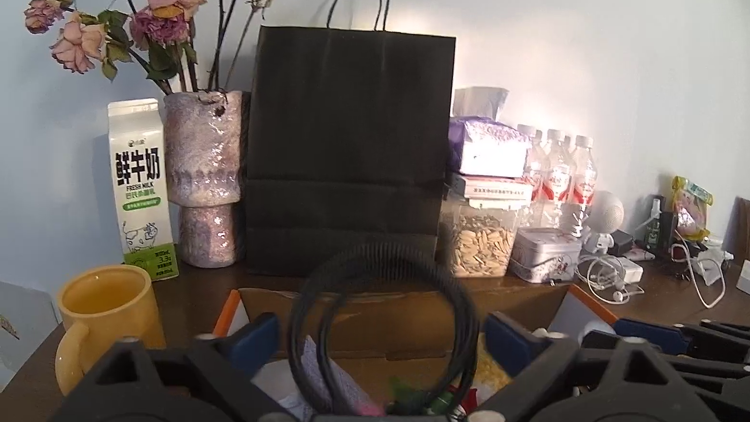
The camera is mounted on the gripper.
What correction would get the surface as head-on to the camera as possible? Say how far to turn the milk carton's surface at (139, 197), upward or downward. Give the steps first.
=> Normal (right, down, forward): x=0.69, y=0.22, z=-0.69
Result: turn it 11 degrees up
